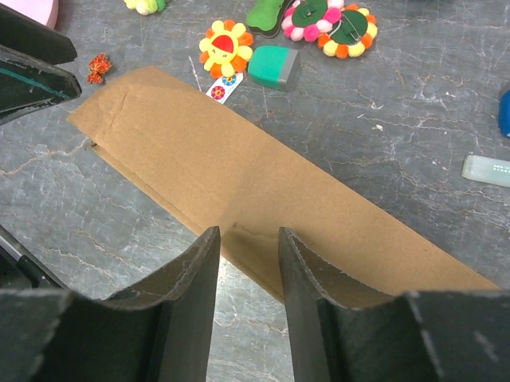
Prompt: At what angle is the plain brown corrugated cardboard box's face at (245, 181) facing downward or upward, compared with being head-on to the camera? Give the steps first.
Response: Normal (right, down, forward): x=-0.10, y=-0.19, z=-0.98
Result: Up by 13°.

